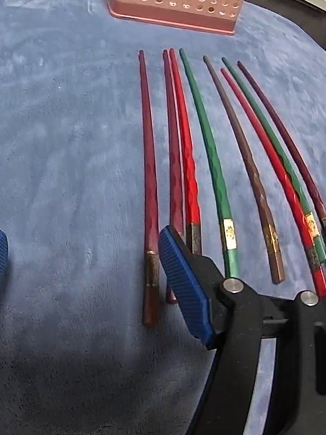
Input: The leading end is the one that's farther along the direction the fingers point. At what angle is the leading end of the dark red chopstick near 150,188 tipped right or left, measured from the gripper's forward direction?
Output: 8 deg right
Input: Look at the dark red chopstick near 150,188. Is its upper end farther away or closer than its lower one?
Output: farther away
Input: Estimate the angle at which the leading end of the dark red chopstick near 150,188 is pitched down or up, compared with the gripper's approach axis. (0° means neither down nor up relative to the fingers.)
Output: 37 deg up
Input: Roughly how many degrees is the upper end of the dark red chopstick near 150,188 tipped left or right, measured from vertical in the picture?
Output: 2 deg left
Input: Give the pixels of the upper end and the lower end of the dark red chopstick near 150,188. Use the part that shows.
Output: 140,50 and 149,326
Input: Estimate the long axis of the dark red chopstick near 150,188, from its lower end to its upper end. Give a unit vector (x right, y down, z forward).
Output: (-0.05, -0.90, 0.44)
